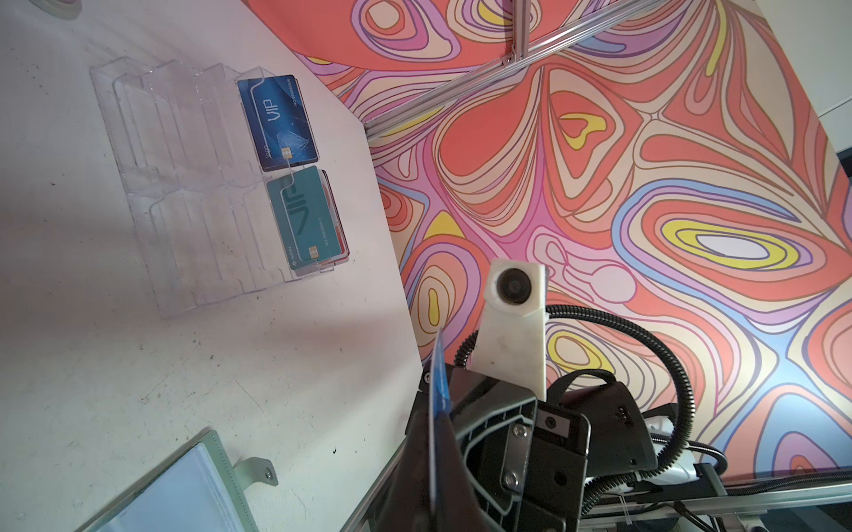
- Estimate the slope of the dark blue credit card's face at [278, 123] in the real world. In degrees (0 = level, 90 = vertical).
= 59°.
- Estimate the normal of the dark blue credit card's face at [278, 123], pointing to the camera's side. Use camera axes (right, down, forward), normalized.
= x=0.25, y=-0.06, z=-0.97
